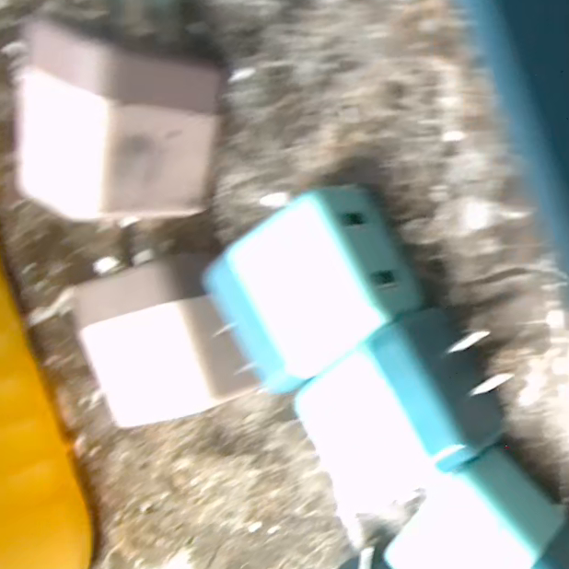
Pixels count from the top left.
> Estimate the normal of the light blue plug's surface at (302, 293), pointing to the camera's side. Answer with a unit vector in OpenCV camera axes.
x=-0.62, y=0.10, z=-0.78
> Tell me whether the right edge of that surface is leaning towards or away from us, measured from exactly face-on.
Towards.
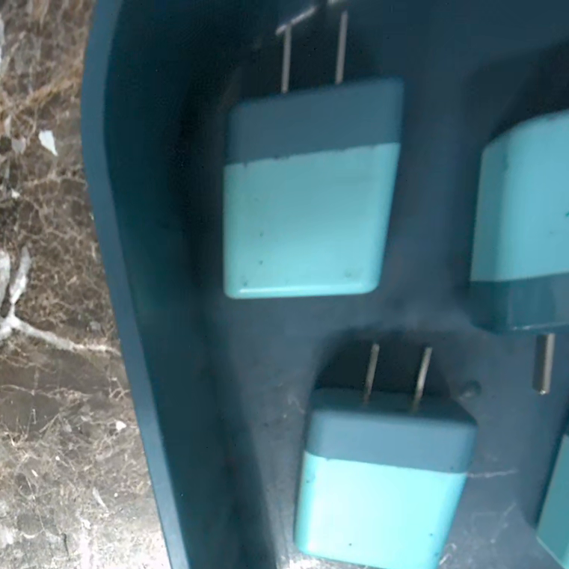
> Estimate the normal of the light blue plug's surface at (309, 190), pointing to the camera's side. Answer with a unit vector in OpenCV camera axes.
x=0.00, y=0.09, z=-1.00
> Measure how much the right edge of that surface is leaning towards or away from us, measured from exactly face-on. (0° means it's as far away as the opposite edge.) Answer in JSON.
{"direction": "away", "degrees": 2}
